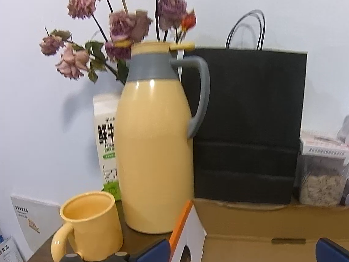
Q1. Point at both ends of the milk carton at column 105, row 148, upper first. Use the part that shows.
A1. column 102, row 93 and column 113, row 201

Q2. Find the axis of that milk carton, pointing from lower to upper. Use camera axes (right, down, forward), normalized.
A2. (-0.03, -0.99, -0.14)

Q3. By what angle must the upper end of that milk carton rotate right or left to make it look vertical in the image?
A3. Turn it 6 degrees right

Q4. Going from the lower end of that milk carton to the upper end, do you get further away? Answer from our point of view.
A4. No

